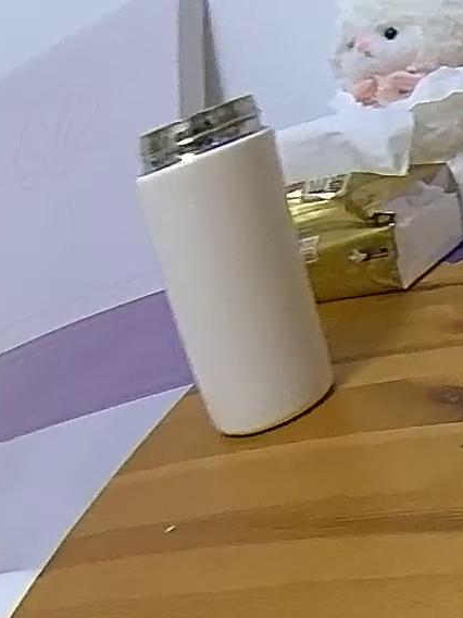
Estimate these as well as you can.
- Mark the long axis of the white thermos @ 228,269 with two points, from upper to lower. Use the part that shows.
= 188,113 and 280,426
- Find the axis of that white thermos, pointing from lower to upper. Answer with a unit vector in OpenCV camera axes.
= [-0.35, -0.90, -0.28]
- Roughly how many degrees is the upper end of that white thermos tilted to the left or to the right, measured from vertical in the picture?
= To the left by 16 degrees.
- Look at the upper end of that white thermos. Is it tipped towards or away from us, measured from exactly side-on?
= Towards us.
